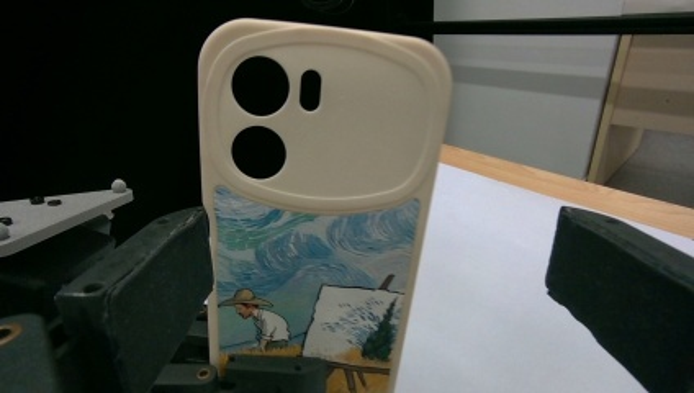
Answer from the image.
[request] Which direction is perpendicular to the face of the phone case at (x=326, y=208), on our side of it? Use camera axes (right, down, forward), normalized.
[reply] (0.04, 0.32, -0.95)
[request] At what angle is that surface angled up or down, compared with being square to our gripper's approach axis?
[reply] 1° down.
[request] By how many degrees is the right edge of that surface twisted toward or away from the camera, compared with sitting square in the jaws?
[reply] 2° away.
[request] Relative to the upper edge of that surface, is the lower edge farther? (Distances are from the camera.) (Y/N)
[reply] Y
